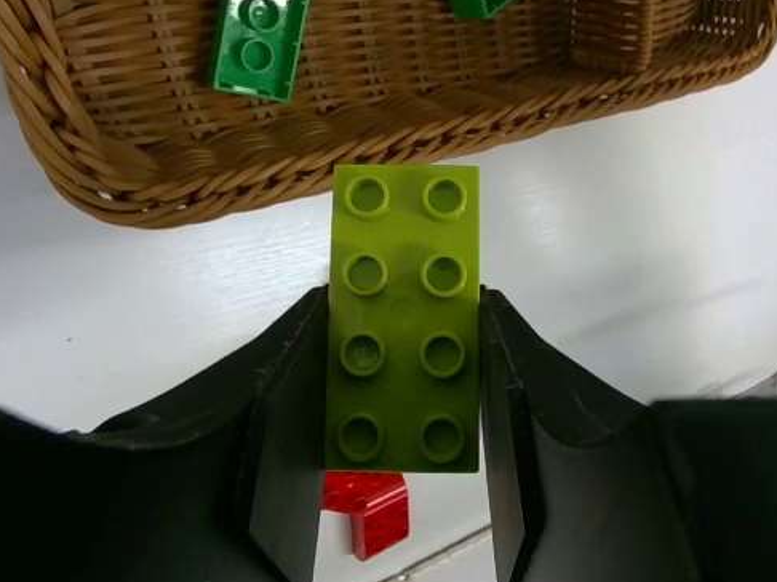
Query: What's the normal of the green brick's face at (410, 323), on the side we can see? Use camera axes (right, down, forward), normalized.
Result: (-0.03, -0.08, -1.00)
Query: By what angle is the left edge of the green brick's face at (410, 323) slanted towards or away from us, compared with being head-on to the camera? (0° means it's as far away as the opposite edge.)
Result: 0°
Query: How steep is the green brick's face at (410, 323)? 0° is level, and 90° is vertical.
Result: 44°
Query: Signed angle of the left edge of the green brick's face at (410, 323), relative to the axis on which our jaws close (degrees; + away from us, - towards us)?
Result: -3
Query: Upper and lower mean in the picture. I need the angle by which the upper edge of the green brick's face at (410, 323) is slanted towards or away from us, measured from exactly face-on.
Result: away from us by 2°
